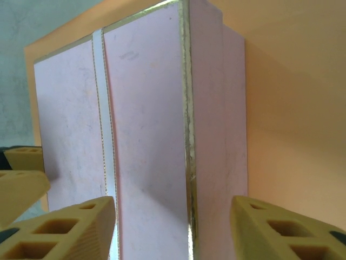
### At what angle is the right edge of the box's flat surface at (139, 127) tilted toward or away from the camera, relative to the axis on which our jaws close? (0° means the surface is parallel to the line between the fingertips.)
37 deg toward

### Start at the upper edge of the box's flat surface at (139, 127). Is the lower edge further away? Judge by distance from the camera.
yes

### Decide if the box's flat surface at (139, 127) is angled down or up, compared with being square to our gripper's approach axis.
up

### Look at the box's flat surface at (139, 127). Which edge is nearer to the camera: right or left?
right

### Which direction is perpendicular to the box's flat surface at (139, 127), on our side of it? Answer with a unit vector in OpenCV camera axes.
x=-0.60, y=0.11, z=-0.79

